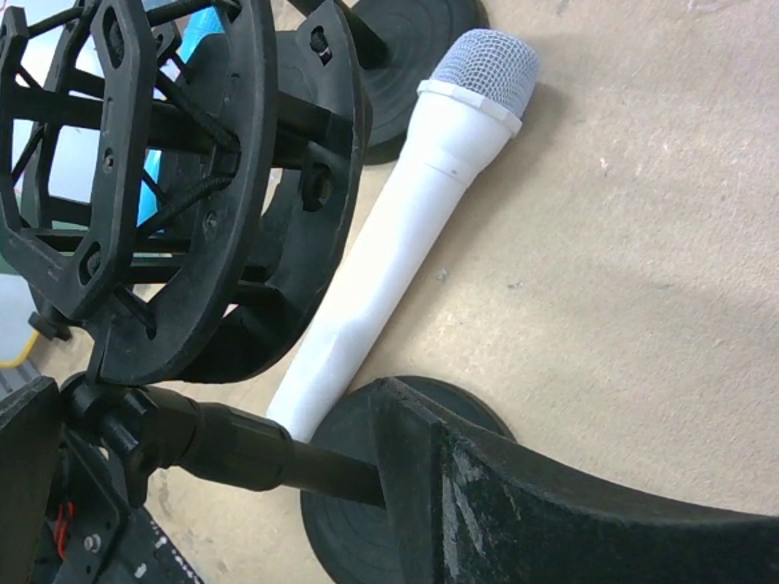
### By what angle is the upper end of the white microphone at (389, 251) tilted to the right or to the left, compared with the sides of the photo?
right by 29°

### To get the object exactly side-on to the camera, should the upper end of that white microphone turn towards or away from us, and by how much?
turn it away from us by 6°

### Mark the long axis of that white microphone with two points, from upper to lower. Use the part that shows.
(508, 35) and (287, 433)

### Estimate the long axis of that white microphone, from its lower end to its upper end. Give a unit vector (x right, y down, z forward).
(0.48, -0.87, -0.14)

